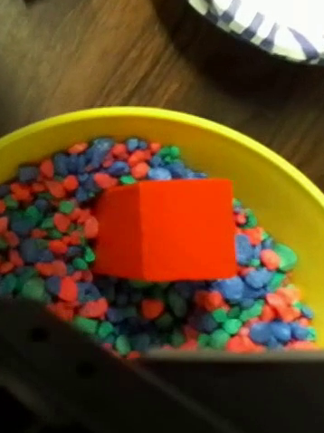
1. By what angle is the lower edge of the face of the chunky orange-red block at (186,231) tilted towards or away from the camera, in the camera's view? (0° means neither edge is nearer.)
0 degrees.
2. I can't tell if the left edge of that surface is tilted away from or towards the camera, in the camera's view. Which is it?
Towards the camera.
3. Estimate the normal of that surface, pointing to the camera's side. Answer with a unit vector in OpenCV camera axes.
x=0.37, y=-0.02, z=-0.93
